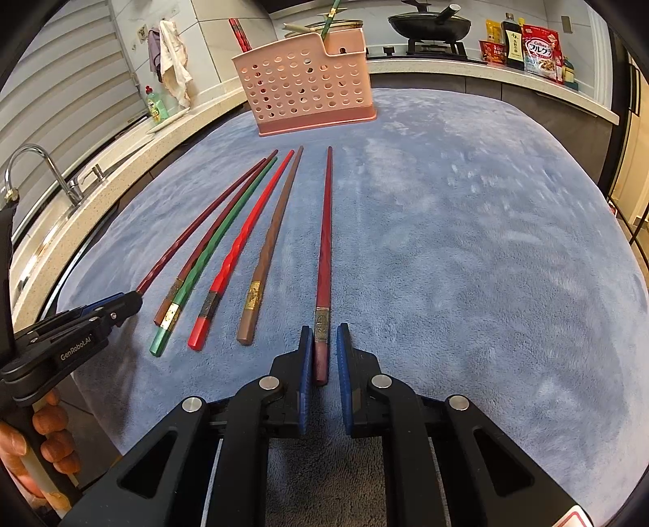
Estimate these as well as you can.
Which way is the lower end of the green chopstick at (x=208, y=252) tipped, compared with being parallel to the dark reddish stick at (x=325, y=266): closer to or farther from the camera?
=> Farther
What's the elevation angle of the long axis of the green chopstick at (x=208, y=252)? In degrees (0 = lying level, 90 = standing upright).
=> 1 degree
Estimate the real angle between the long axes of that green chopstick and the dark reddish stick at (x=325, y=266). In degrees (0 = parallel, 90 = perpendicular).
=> 12 degrees
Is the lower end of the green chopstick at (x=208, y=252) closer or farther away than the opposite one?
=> Closer
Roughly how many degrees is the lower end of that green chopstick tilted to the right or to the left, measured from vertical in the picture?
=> 32 degrees left
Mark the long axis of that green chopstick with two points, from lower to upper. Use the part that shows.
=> (x=153, y=355) and (x=277, y=156)
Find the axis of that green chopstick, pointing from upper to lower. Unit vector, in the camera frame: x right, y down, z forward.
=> x=-0.23, y=0.76, z=-0.60
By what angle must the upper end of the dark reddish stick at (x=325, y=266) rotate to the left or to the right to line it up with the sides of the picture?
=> Turn it 2 degrees left
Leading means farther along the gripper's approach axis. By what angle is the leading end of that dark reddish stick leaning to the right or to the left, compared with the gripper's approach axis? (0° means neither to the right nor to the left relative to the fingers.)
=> 2 degrees right
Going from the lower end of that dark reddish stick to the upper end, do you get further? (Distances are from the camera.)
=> Yes
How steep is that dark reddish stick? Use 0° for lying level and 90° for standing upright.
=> 1 degree
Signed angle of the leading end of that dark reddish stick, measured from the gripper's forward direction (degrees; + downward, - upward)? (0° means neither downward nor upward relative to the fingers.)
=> -37
